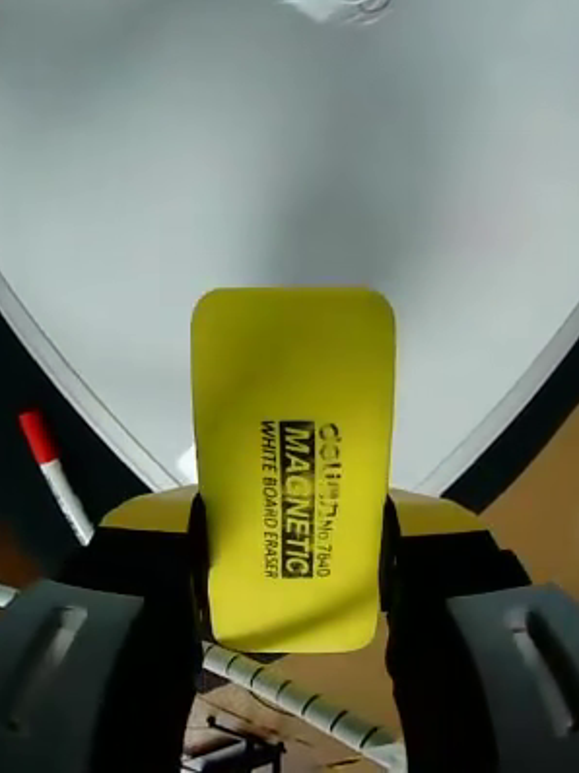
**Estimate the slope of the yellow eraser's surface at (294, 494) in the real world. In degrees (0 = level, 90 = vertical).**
4 deg

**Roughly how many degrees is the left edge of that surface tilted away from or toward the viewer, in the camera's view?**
Toward by 1 deg

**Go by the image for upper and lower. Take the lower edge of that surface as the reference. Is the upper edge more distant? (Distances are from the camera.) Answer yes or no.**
No

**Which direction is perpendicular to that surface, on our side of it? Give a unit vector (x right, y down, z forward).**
(0.00, 0.13, -0.99)

